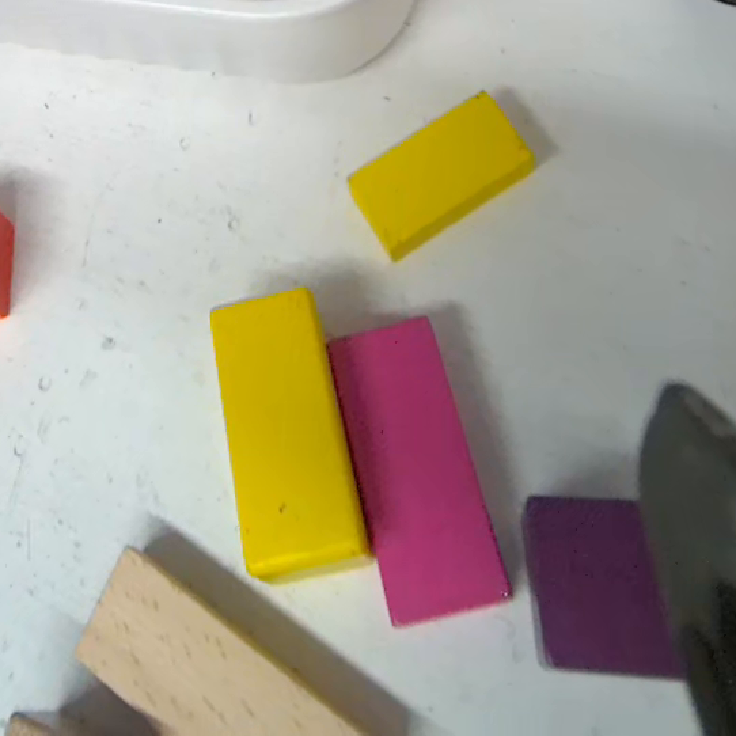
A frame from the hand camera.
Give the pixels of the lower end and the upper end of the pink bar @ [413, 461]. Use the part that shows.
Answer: [459, 613] and [372, 329]
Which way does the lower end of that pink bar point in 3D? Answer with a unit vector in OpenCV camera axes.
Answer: x=0.28, y=0.92, z=-0.26
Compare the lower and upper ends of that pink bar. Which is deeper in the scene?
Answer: Upper
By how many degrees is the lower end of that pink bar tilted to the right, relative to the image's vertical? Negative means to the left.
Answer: 17
